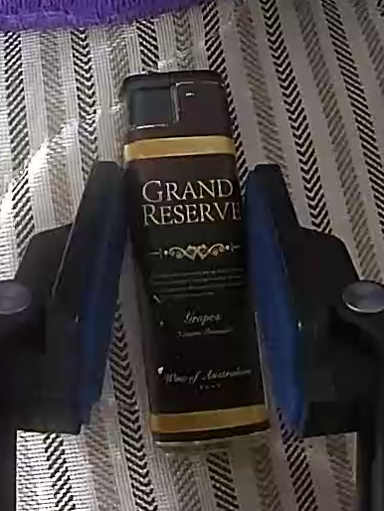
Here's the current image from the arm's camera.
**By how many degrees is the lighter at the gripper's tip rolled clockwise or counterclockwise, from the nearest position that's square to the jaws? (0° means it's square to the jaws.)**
7 degrees counterclockwise

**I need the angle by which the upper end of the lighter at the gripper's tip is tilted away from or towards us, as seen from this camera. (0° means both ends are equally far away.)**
5 degrees away from us

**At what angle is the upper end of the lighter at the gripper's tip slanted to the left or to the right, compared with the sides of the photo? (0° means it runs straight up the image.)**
6 degrees to the left

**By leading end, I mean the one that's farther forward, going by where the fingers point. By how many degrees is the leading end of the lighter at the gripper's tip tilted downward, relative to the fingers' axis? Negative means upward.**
-48

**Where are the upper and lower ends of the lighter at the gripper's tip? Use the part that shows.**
(x=171, y=71) and (x=210, y=446)

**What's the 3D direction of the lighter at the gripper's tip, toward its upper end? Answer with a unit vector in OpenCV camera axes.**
[-0.10, -0.99, 0.08]

